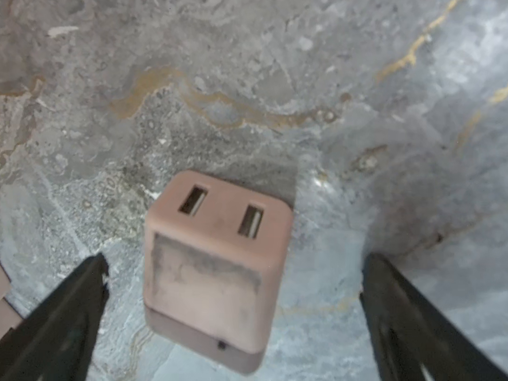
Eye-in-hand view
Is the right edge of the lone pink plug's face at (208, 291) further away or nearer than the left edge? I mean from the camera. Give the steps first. Normal (right, down, forward): x=-0.28, y=0.49, z=-0.83
Result: nearer
